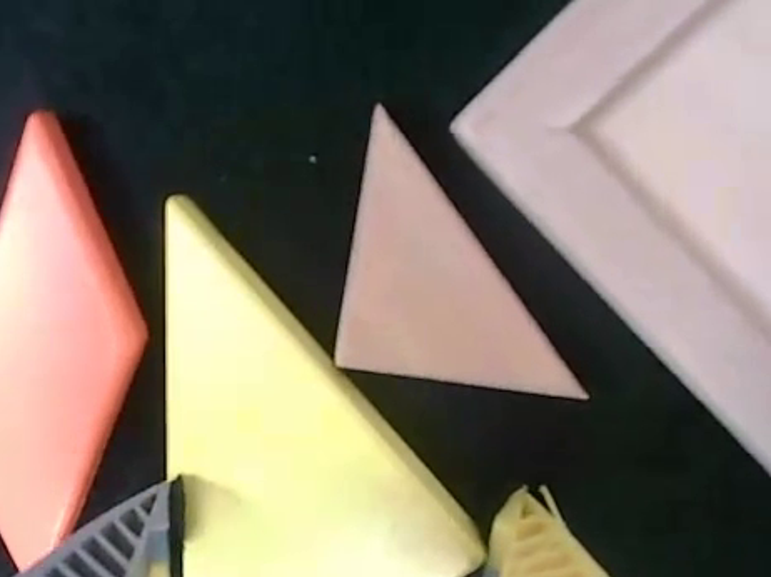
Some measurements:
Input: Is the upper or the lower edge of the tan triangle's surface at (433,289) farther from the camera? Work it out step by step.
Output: Normal (right, down, forward): x=0.09, y=0.17, z=-0.98
Result: the lower edge
